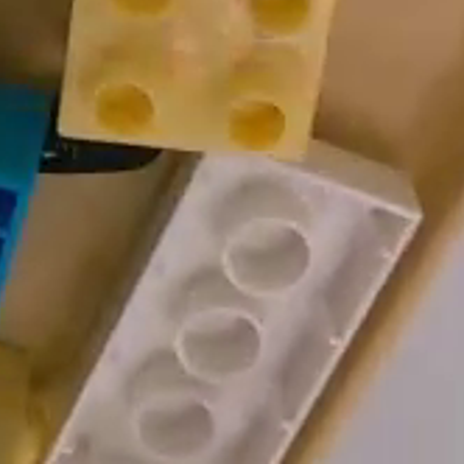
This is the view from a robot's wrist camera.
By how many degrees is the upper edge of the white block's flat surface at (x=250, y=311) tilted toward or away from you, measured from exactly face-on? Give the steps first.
Normal (right, down, forward): [0.03, 0.61, -0.79]
Result: 41 degrees toward me
